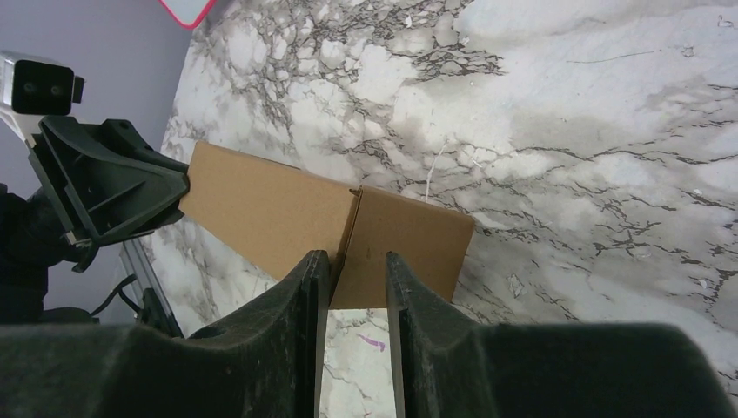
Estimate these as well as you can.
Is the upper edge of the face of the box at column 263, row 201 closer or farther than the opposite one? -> Farther.
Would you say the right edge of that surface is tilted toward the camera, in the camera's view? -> Yes.
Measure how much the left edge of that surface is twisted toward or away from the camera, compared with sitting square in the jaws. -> 42 degrees away.
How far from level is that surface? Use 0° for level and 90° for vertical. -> 2 degrees.
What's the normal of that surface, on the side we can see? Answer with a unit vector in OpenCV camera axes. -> x=-0.68, y=-0.16, z=-0.71
